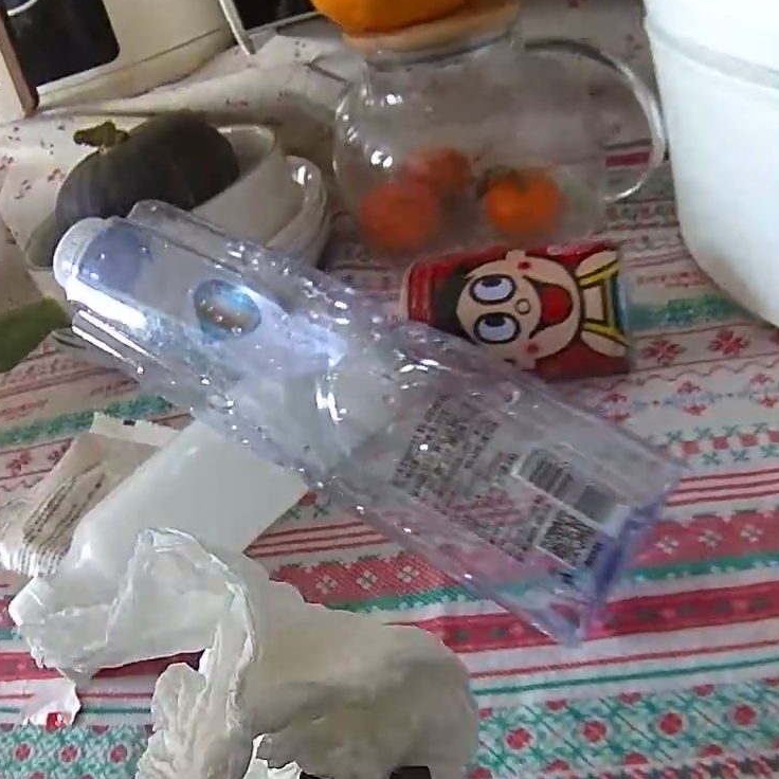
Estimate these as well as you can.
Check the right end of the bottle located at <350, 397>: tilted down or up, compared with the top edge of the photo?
Down
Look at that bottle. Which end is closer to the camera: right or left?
The right end
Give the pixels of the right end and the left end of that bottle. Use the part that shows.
<625, 580> and <67, 230>
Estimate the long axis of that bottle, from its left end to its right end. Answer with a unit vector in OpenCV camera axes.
x=0.77, y=0.48, z=-0.41
